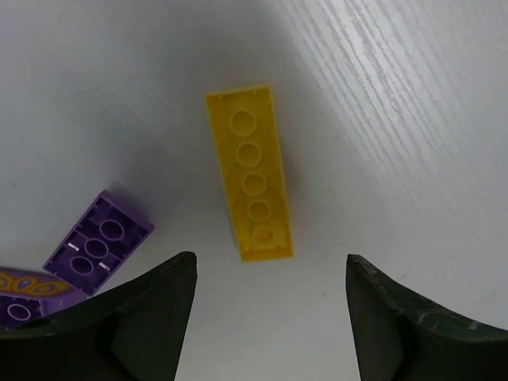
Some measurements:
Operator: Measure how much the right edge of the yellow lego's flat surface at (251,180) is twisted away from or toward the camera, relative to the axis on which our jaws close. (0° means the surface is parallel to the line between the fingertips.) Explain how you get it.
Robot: Normal (right, down, forward): (-0.08, 0.42, -0.91)
Line between the fingertips: (1.00, 0.00, -0.09)
Result: 0°
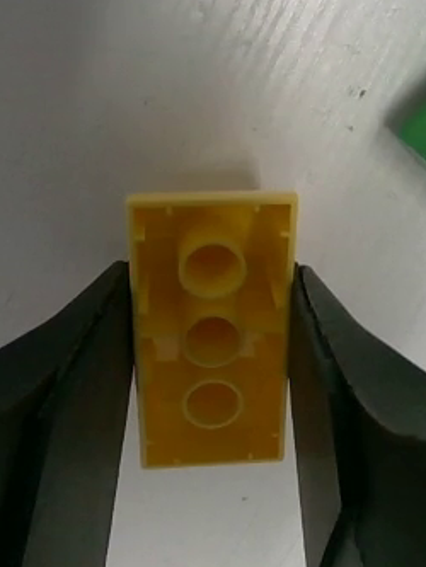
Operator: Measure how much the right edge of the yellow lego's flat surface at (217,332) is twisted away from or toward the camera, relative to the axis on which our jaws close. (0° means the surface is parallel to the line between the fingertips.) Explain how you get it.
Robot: Normal (right, down, forward): (0.04, 0.36, -0.93)
Line between the fingertips: (1.00, 0.01, -0.04)
Result: Away from the camera by 5°
